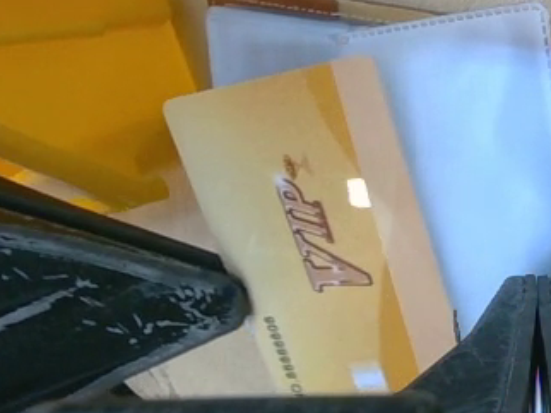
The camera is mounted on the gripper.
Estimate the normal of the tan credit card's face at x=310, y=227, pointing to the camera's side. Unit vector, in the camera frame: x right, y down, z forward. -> (-0.46, 0.36, -0.81)
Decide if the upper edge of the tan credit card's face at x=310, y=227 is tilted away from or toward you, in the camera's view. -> Toward me.
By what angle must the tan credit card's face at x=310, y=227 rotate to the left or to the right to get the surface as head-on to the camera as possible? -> Turn it 27 degrees to the right.
